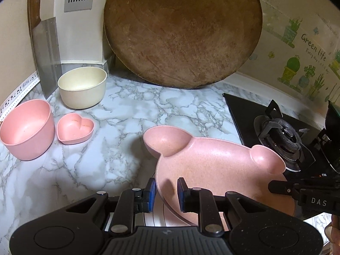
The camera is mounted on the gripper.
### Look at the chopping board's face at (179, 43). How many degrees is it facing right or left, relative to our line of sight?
9° right

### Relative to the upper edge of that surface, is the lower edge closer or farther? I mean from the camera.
farther

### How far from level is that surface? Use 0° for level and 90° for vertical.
87°

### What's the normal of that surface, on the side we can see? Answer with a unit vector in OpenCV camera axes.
x=0.09, y=0.74, z=-0.67

